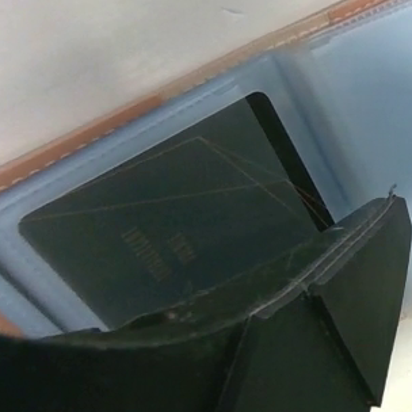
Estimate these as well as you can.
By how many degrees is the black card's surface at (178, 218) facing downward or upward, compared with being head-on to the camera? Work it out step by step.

Normal (right, down, forward): x=0.28, y=0.34, z=-0.90
Result: Down by 21°.

